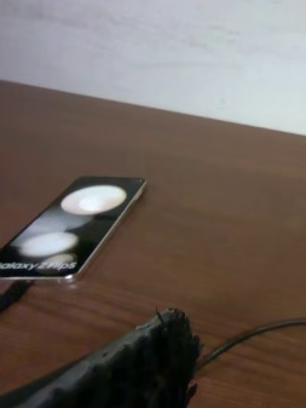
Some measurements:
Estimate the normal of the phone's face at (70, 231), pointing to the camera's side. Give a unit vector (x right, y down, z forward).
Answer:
x=-0.14, y=-0.84, z=-0.52
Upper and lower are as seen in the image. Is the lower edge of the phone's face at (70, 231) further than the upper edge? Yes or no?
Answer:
No
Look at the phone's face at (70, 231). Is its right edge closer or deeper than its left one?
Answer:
Closer
